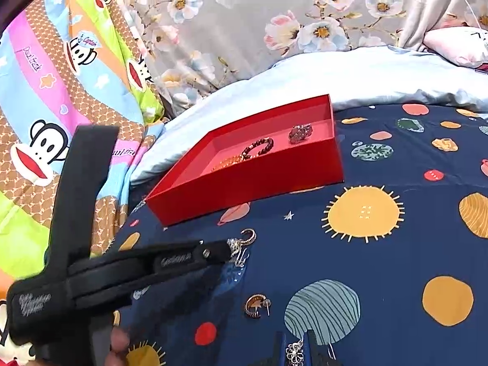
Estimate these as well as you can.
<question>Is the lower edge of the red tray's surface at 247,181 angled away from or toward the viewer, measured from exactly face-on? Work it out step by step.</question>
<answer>Normal (right, down, forward): [-0.22, 0.55, -0.80]
Result: Away.</answer>
